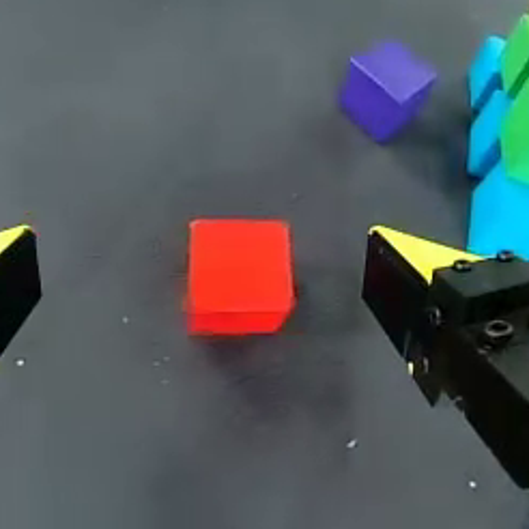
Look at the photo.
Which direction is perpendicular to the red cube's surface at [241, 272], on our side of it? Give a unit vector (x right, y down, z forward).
(0.13, -0.35, -0.93)
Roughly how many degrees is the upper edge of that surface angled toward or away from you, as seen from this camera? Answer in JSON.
{"direction": "away", "degrees": 20}
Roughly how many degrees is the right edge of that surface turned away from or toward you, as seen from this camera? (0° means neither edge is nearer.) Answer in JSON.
{"direction": "away", "degrees": 6}
